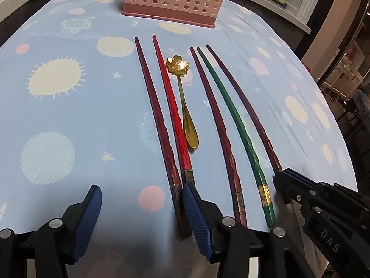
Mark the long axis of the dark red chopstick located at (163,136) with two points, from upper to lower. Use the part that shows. (135,36) and (186,237)
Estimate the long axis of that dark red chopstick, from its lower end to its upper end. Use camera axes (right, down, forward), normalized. (-0.27, -0.86, 0.43)
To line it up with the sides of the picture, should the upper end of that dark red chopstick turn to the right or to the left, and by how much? turn it right by 14 degrees
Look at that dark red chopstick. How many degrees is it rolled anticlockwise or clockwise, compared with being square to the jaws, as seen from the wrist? anticlockwise by 13 degrees
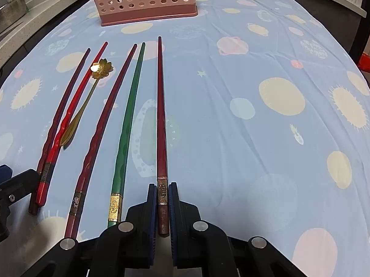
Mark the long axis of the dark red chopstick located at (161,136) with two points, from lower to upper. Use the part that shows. (163,237) and (159,36)
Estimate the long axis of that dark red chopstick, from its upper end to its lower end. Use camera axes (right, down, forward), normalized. (0.08, 0.83, -0.55)
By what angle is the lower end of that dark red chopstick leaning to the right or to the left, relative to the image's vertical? right by 1 degree
